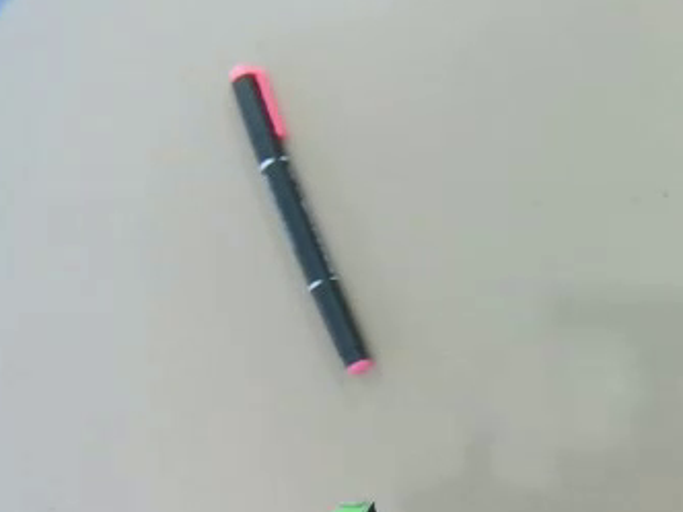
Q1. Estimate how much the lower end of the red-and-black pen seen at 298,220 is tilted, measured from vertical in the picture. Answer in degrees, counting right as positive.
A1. 22

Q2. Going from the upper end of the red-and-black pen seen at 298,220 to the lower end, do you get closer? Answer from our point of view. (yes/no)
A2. Yes.

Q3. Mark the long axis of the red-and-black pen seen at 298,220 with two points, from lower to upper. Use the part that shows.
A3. 361,371 and 241,66

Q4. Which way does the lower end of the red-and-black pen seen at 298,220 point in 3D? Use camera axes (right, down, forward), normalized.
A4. [0.38, 0.87, -0.32]

